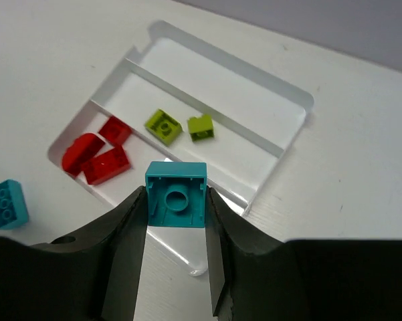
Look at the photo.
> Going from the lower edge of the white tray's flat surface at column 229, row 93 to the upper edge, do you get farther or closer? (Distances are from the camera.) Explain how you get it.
Normal (right, down, forward): x=-0.10, y=-0.28, z=-0.95
Result: Farther.
